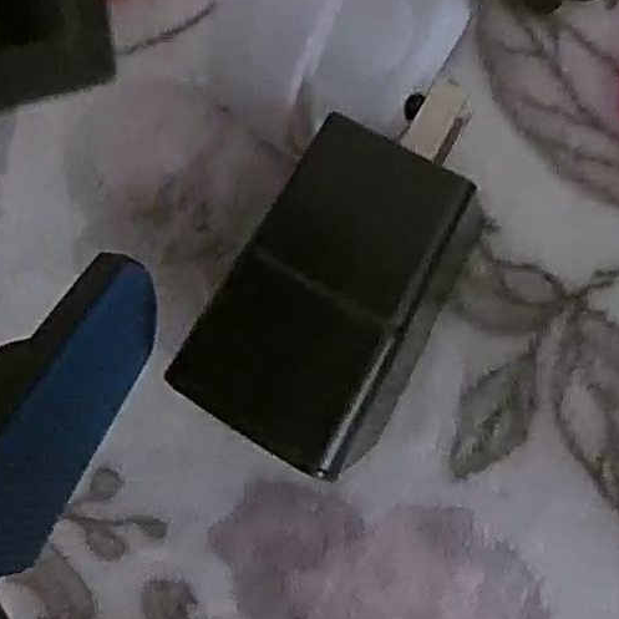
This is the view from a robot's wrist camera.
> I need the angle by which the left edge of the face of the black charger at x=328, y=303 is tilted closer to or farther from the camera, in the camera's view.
farther by 12 degrees
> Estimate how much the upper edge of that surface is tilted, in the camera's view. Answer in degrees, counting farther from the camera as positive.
2
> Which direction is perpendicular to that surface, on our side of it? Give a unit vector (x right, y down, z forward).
(-0.23, -0.03, -0.97)
